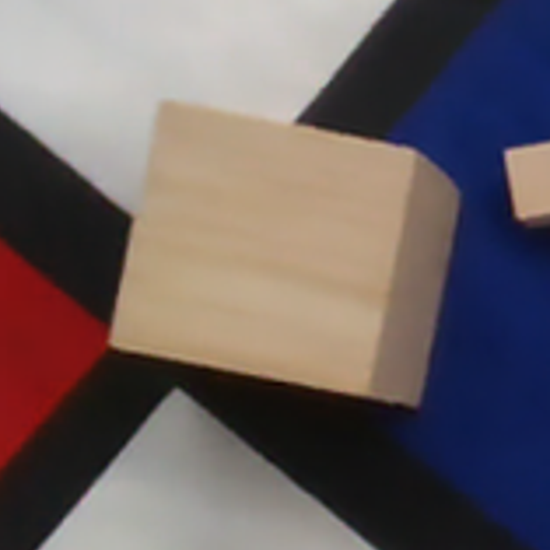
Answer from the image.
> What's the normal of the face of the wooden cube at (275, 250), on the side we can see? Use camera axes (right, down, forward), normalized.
(-0.28, -0.13, -0.95)
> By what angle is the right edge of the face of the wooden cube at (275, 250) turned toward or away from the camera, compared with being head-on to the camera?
toward by 16 deg
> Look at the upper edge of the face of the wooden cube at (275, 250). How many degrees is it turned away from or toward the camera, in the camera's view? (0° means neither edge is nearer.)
away by 9 deg
